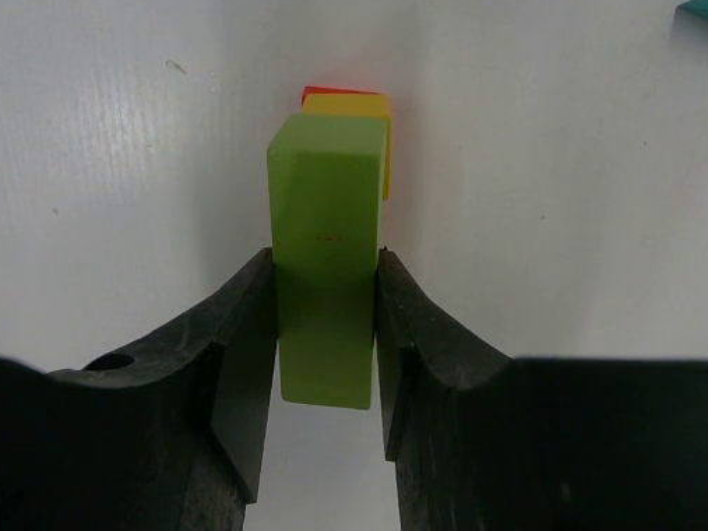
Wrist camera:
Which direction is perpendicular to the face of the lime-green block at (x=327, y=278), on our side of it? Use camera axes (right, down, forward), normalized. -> x=-0.10, y=0.56, z=-0.82
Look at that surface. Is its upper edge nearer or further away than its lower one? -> Nearer.
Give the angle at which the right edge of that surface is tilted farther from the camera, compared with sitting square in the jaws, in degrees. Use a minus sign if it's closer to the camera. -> -6
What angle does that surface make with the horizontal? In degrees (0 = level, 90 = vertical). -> 6 degrees.
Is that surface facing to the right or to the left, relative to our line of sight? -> Left.
